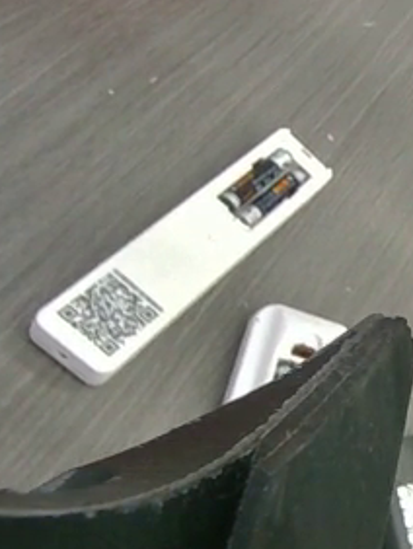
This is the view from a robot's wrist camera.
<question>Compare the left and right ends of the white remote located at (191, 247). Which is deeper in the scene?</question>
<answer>the right end</answer>
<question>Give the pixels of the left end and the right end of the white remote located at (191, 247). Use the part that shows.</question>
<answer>(60, 363) and (307, 145)</answer>
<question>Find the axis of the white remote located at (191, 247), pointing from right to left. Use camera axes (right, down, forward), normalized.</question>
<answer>[-0.61, 0.63, -0.47]</answer>
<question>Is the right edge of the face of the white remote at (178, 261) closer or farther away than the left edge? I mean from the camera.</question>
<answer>farther away</answer>
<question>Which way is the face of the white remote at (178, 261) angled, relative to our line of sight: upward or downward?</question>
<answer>upward</answer>
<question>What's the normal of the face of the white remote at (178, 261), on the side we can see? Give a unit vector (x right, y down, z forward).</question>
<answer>[0.28, -0.38, -0.88]</answer>
